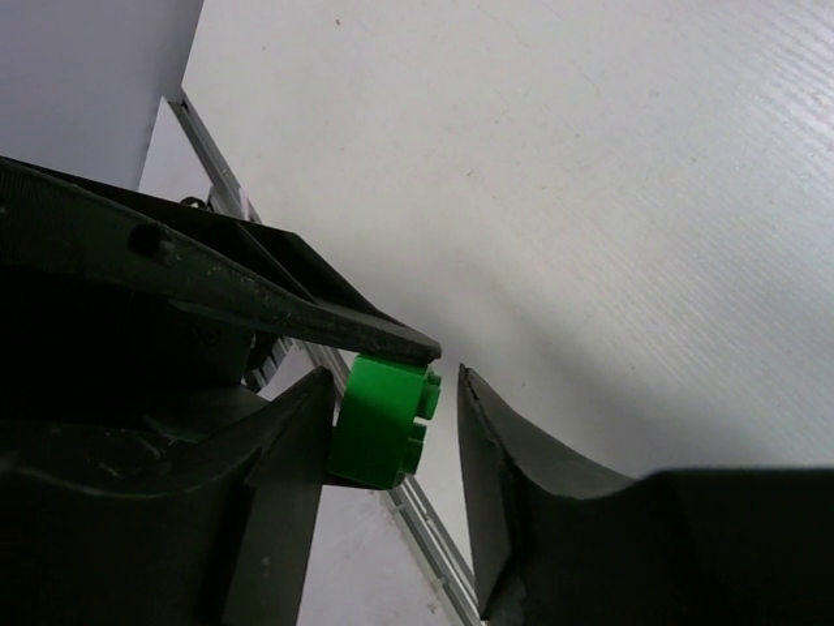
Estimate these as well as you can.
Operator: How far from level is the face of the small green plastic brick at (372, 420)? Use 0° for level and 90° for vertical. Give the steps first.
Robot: Normal (right, down, forward): x=-0.03, y=0.08, z=-1.00
Up: x=-0.69, y=0.07, z=-0.72
Result: 42 deg
